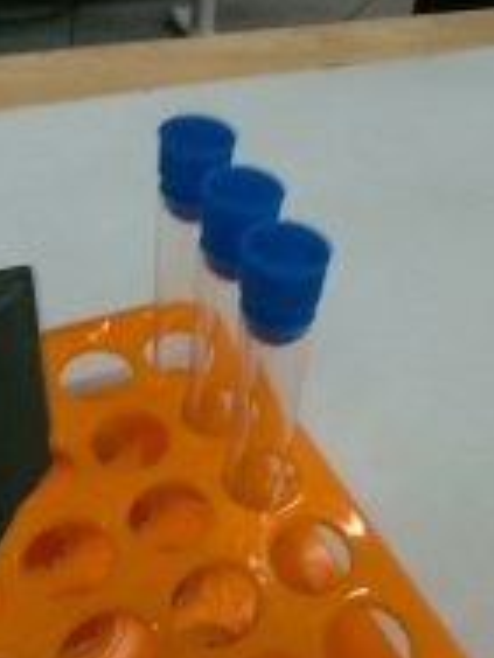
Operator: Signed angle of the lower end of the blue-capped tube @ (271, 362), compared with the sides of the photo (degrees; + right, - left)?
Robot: -8
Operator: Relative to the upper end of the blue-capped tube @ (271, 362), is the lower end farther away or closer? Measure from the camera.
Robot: Farther away
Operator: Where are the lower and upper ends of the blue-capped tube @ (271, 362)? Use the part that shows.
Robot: (251, 508) and (290, 222)
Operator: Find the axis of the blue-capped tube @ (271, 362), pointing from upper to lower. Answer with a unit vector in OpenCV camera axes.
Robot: x=-0.07, y=0.70, z=0.71
